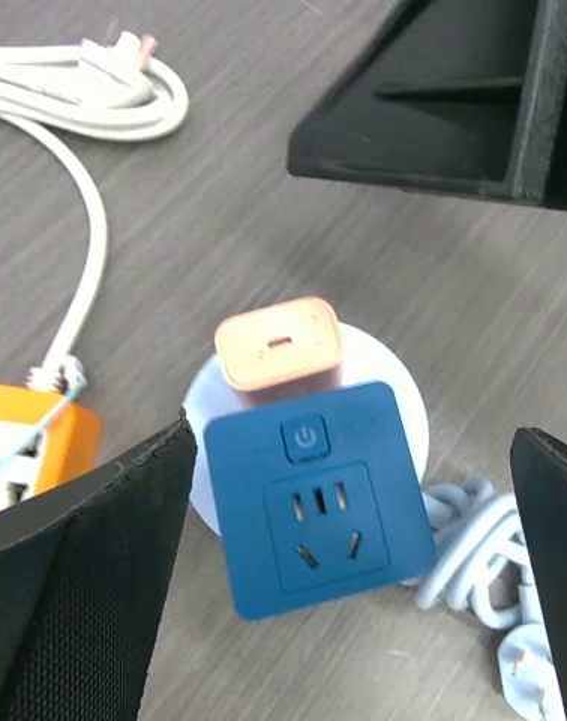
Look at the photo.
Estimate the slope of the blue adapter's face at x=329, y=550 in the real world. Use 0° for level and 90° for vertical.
3°
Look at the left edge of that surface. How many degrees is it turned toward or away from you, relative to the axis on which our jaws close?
Toward by 5°
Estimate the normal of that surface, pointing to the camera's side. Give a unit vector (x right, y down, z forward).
x=-0.04, y=-0.26, z=-0.96
